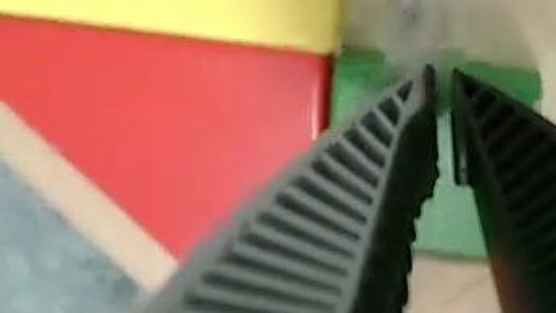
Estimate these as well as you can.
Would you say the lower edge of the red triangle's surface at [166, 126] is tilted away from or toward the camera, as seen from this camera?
Away from the camera.
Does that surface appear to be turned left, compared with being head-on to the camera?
Yes.
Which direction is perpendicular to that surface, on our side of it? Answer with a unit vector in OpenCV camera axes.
x=-0.28, y=0.56, z=-0.78
